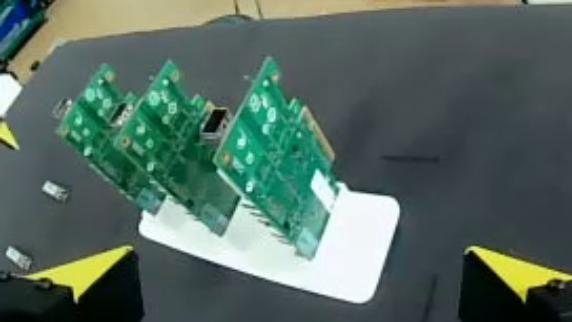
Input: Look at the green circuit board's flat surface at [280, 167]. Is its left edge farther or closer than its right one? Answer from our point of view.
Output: closer
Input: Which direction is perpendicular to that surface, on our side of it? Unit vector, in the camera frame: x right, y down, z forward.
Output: x=0.83, y=0.11, z=-0.54
